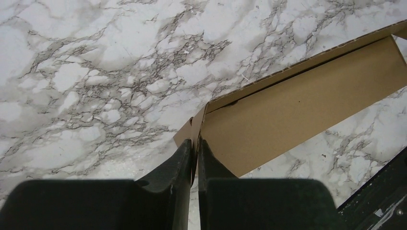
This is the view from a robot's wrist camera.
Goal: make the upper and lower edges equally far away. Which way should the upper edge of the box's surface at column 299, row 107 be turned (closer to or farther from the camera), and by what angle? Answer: Turn it 3 degrees closer to the camera
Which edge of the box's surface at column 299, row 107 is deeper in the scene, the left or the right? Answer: The right edge
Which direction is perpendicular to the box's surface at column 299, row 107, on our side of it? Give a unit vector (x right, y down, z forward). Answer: (0.17, -0.02, -0.98)
